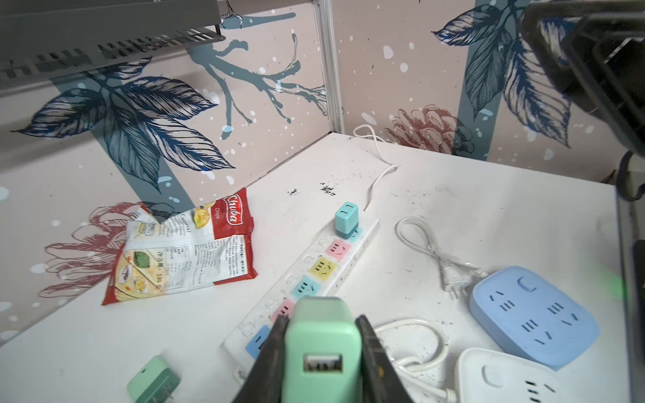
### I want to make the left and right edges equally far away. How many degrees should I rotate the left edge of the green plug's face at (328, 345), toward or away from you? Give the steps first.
Normal (right, down, forward): x=0.03, y=-0.07, z=-1.00
Result: turn it away from me by 3 degrees

